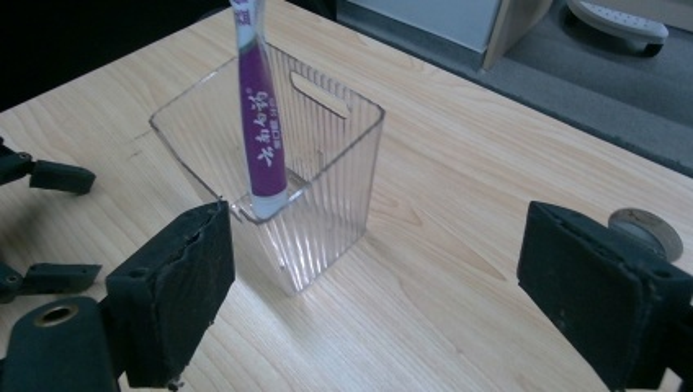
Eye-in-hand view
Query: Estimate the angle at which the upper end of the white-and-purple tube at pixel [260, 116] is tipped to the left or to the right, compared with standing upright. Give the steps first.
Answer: Ends: upper [245, 0]; lower [273, 217]
Axis, lower to upper (right, down, forward): [0.03, -0.78, -0.62]
Up: [-0.02, -0.60, -0.80]
Result: to the right by 7°
